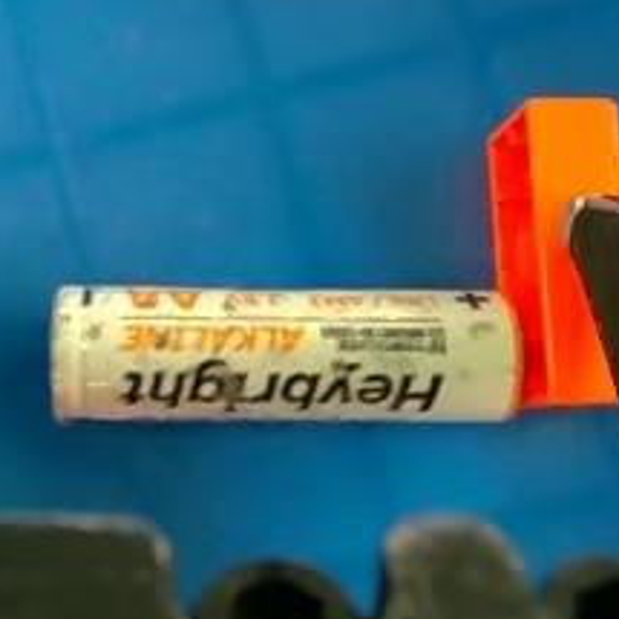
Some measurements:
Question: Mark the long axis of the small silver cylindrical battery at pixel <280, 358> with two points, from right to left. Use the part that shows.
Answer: <519, 363> and <52, 353>

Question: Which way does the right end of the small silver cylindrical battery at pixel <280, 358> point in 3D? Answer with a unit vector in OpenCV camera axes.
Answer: x=0.98, y=0.02, z=0.19

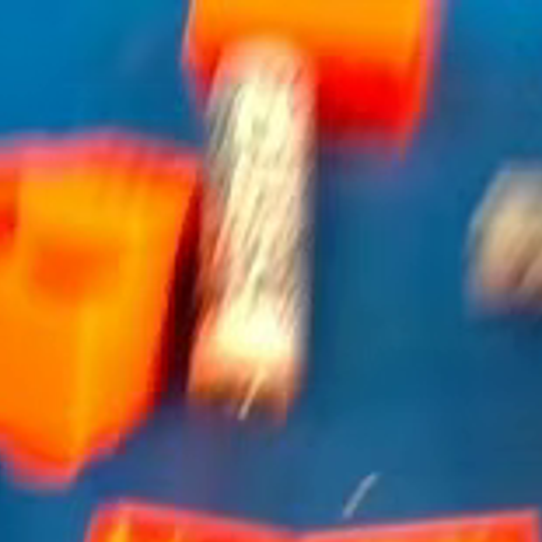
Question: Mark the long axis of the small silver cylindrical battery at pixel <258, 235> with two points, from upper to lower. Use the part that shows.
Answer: <272, 39> and <245, 414>

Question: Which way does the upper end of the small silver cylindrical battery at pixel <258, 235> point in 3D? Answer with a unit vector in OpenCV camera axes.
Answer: x=0.08, y=-0.82, z=0.57

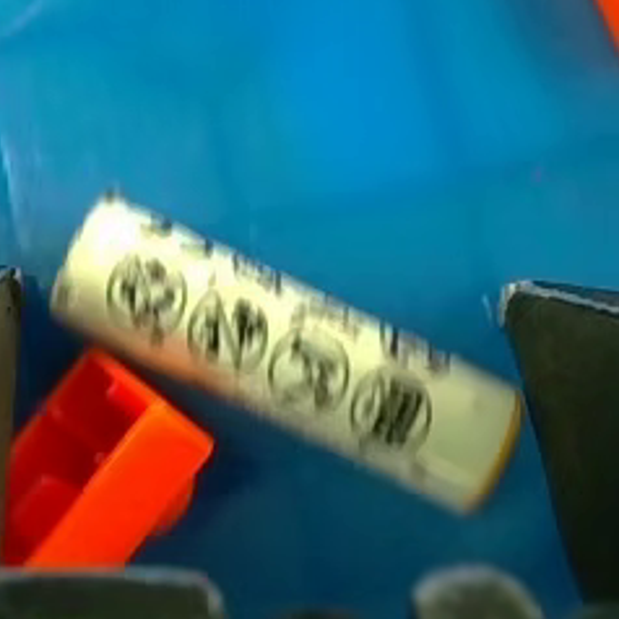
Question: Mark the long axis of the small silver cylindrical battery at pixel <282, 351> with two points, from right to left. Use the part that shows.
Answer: <504, 461> and <70, 246>

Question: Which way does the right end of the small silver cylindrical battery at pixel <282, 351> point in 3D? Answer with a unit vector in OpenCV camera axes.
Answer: x=0.90, y=0.44, z=0.01

